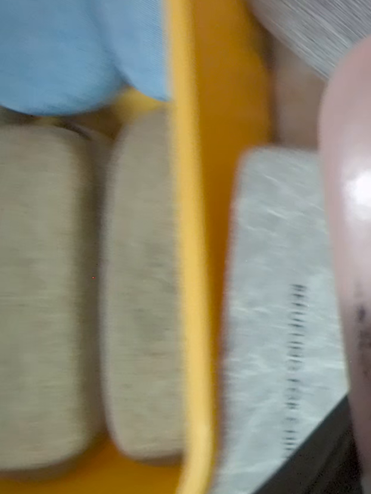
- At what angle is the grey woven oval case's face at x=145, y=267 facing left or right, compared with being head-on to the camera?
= 46 degrees left
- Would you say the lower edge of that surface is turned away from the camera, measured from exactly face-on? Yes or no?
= yes
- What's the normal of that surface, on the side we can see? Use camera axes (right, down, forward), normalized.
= [-0.69, 0.11, -0.72]
